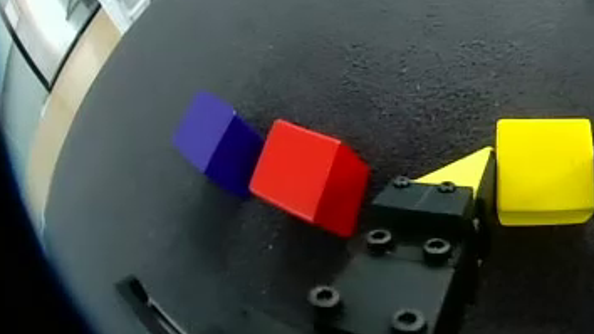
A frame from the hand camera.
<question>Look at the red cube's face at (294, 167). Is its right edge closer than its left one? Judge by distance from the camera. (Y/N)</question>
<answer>Y</answer>
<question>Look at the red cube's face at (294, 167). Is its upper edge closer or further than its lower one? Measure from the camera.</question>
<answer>Further</answer>
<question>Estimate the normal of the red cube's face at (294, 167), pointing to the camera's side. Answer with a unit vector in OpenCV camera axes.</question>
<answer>x=-0.48, y=-0.35, z=-0.81</answer>
